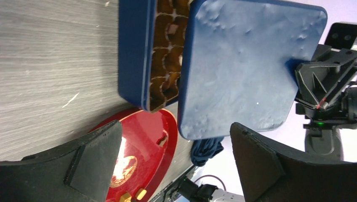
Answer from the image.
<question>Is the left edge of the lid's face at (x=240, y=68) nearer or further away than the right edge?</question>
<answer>nearer</answer>
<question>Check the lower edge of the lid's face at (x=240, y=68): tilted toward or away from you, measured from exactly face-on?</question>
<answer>away</answer>
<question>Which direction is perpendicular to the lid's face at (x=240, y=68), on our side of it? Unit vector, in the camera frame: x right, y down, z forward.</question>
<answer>[0.33, 0.47, -0.82]</answer>
